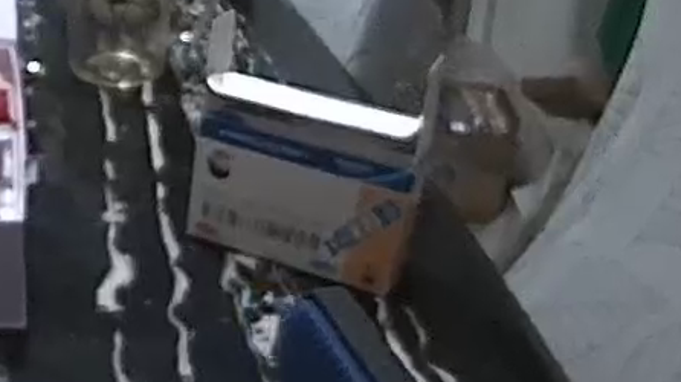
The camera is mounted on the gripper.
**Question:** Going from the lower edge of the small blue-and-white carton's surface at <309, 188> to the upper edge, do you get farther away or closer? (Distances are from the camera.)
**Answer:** closer

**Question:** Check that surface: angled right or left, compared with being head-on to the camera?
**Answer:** left

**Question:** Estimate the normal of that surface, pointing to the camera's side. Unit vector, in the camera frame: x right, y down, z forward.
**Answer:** x=-0.30, y=0.36, z=-0.88

